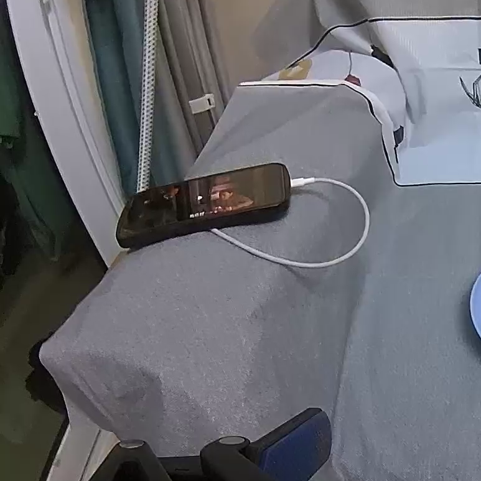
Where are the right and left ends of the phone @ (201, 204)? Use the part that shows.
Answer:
(291, 187) and (114, 225)
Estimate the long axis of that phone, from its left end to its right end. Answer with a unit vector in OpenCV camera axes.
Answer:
x=0.97, y=-0.17, z=-0.15
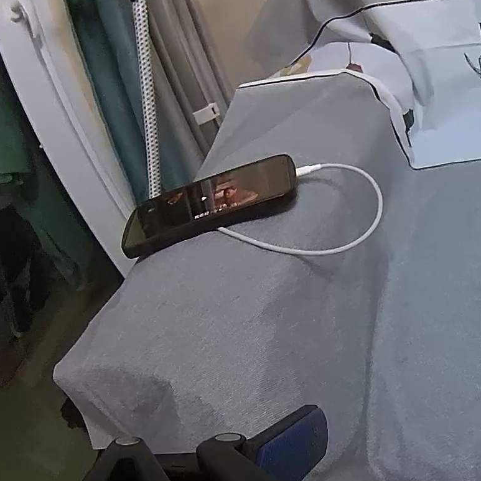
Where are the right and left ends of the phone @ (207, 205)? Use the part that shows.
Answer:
(297, 176) and (118, 239)
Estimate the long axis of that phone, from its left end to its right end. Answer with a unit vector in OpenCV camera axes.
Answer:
x=0.94, y=-0.28, z=-0.19
